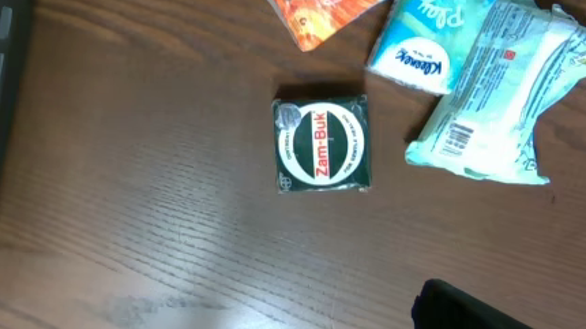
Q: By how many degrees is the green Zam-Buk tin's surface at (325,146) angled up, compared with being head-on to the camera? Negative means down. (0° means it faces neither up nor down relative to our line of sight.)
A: -8
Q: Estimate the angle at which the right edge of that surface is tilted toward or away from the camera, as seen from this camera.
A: 6° away
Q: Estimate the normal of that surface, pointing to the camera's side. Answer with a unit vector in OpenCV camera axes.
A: (0.04, 0.17, -0.98)
